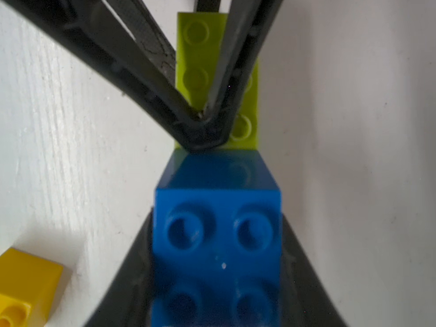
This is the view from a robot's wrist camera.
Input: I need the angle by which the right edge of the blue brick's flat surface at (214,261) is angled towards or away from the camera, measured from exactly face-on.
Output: 0 deg
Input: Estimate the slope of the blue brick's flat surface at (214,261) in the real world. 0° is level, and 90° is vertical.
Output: 9 deg
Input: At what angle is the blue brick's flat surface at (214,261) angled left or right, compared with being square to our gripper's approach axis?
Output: 0 deg
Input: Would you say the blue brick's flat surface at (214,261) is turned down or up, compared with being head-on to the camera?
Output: down
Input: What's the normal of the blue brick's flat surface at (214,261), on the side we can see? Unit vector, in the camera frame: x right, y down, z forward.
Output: (0.01, 0.15, -0.99)
